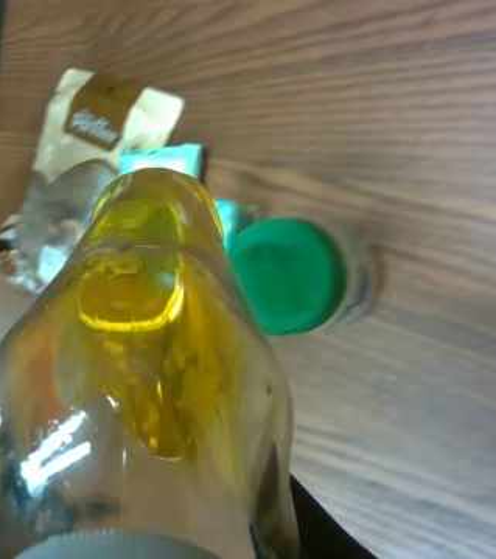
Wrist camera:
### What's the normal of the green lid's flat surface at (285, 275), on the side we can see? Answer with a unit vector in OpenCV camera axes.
(-0.46, -0.01, -0.89)

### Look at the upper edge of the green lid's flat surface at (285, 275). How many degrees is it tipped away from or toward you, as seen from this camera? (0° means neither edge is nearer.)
1° away

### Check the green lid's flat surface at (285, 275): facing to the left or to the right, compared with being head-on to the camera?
left

